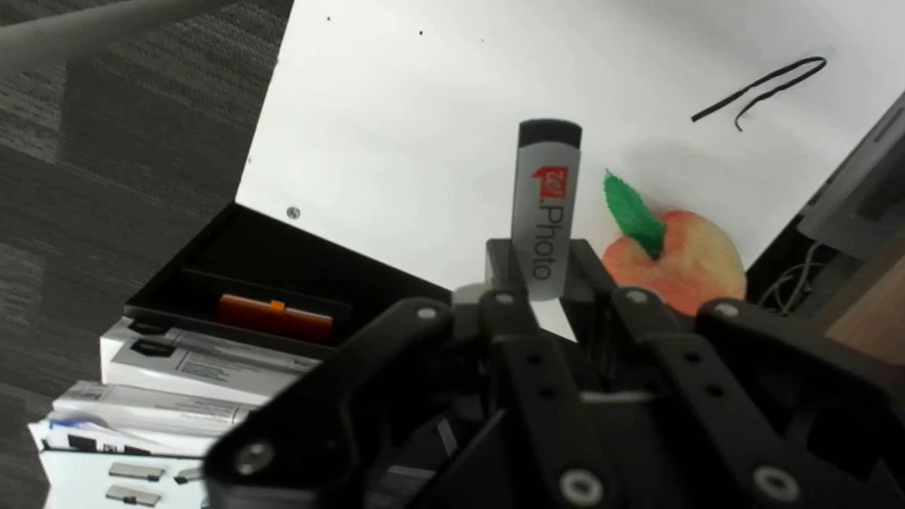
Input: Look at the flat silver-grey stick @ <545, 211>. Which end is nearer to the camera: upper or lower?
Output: the upper end
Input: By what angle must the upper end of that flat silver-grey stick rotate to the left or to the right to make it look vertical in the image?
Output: turn it 3° to the left
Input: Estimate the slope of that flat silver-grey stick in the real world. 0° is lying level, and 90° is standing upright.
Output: 11°
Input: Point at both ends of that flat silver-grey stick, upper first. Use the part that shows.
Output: <550, 119> and <540, 301>
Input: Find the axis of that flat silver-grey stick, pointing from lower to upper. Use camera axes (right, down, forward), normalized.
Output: x=0.00, y=-0.97, z=-0.26
